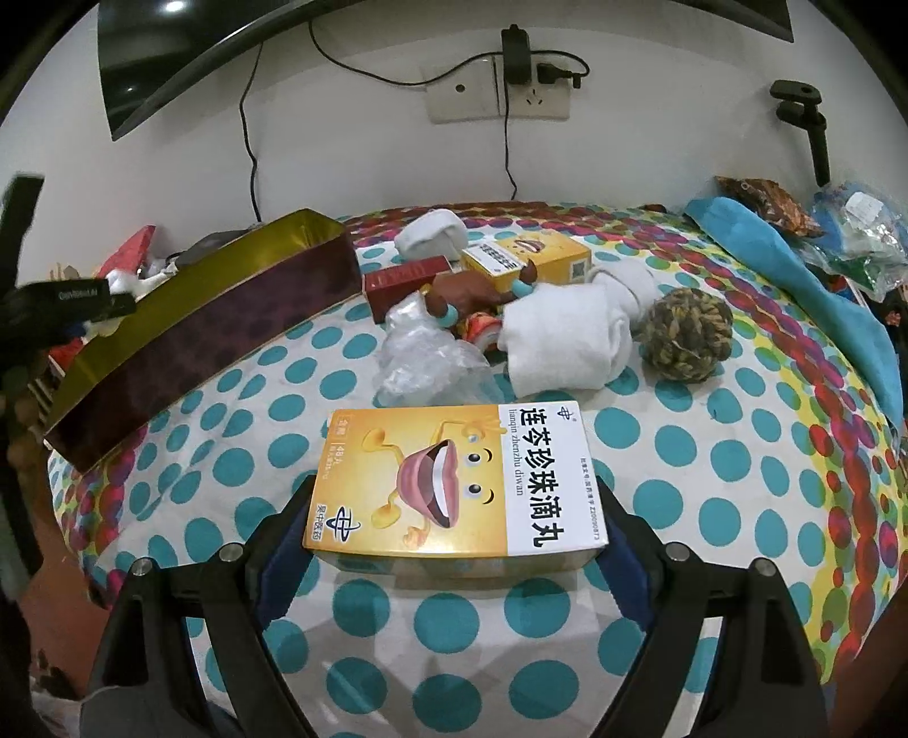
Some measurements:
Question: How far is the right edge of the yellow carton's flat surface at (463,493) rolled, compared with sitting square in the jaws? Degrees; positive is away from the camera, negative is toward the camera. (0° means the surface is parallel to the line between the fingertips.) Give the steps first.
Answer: Normal (right, down, forward): x=-0.08, y=-0.67, z=-0.73
Line between the fingertips: x=1.00, y=0.00, z=0.01
Result: -5

